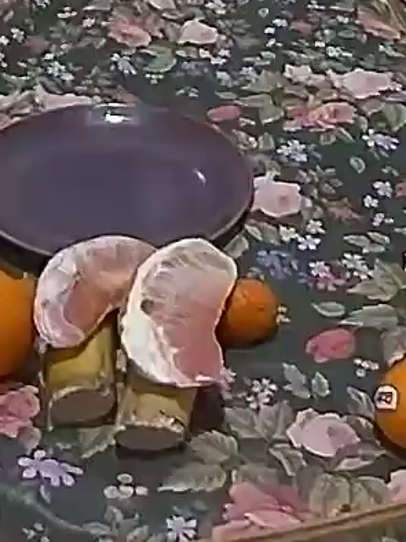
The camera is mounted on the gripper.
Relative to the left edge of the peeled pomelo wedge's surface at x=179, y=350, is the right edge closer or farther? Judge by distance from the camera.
Farther.

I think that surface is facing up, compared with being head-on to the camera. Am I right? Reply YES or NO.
YES

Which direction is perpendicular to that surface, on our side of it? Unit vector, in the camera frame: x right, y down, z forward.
x=0.34, y=-0.64, z=-0.69

